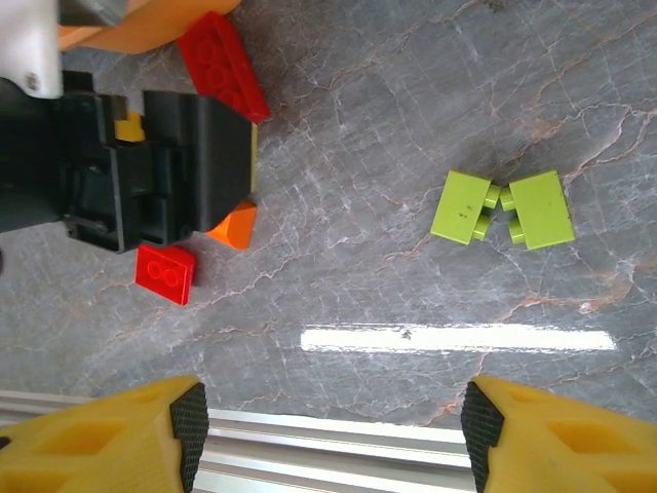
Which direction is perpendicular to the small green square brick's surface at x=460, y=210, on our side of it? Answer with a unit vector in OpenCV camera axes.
[-0.43, 0.18, -0.88]
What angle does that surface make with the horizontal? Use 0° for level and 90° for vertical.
2°
